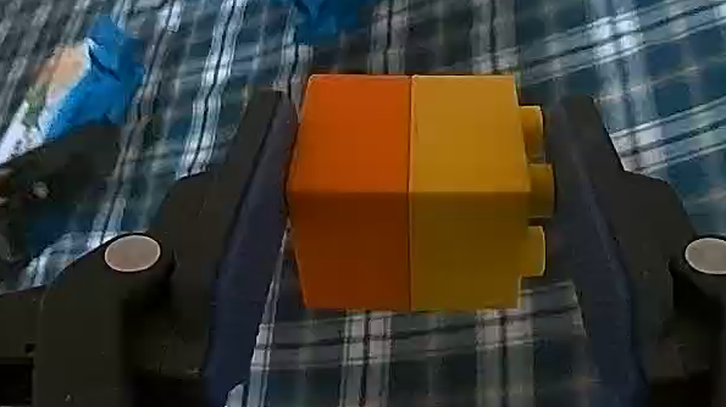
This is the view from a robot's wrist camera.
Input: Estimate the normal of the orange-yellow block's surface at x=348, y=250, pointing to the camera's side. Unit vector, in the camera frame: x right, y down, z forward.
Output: x=-0.10, y=0.71, z=-0.70
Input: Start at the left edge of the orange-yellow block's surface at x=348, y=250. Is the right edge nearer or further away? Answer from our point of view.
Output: nearer
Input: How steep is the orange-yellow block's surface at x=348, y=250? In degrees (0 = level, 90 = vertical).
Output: 73 degrees
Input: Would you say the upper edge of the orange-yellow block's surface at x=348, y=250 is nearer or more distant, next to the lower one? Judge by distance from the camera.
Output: nearer
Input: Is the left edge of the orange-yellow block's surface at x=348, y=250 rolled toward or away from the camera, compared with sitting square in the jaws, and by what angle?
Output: away by 3 degrees
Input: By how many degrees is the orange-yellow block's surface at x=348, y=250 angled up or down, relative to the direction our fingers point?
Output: down by 8 degrees
